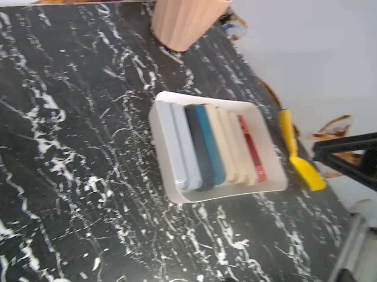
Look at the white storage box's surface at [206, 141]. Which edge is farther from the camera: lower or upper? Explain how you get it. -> Normal (right, down, forward): [0.61, -0.41, -0.68]
Result: upper
